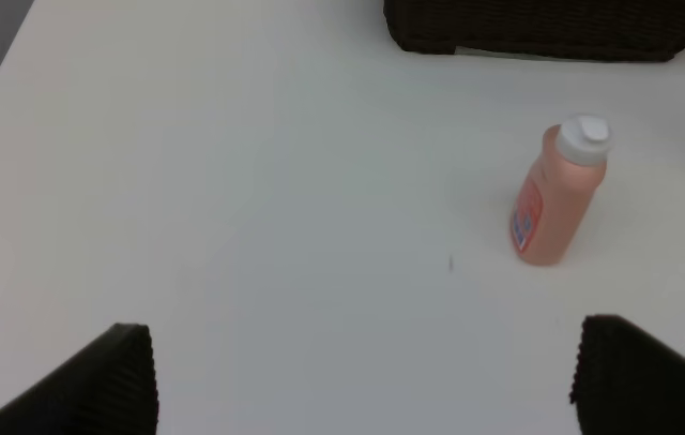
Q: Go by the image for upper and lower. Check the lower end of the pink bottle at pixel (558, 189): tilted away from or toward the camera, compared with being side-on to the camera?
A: Away from the camera.
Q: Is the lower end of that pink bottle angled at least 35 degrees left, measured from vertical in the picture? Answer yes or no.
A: No.
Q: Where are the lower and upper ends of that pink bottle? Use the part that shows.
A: (531, 263) and (587, 114)
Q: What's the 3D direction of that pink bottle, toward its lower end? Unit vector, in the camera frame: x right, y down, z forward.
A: x=0.00, y=0.63, z=0.78
